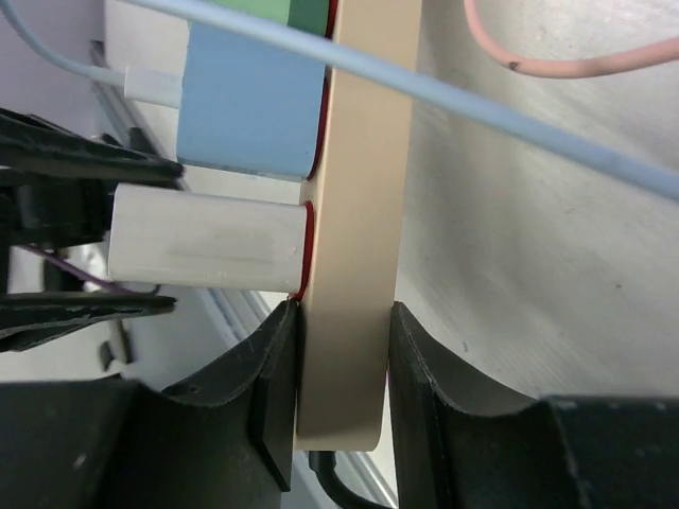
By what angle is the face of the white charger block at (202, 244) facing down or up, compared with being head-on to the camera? 3 degrees up
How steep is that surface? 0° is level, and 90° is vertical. 63 degrees
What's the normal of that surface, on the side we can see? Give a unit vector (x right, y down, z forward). [0.21, -0.02, -0.98]
